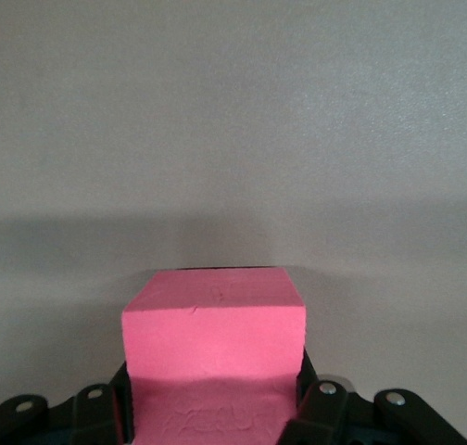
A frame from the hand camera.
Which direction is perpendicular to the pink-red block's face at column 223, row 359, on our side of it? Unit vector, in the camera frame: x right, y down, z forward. x=0.01, y=0.15, z=-0.99
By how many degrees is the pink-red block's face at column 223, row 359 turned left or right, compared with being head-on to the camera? 1 degree left
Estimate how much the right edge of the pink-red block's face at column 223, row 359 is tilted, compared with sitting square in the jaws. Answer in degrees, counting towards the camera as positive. -2
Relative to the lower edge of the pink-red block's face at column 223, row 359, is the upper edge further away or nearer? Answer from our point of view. Nearer
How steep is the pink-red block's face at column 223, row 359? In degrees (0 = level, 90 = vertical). 2 degrees
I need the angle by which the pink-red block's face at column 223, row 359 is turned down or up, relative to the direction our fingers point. 3 degrees down
